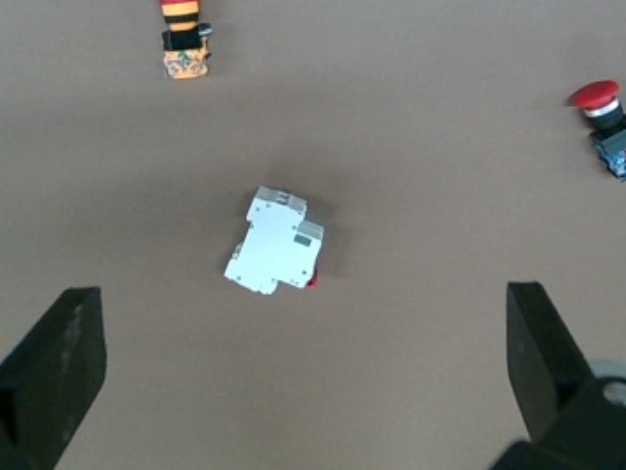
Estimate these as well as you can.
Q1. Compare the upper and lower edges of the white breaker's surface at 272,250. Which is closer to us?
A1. Upper.

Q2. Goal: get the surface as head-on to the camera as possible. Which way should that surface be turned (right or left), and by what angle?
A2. Turn it 8 degrees right.

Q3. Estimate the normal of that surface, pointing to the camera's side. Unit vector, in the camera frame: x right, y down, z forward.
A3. [-0.07, 0.33, -0.94]

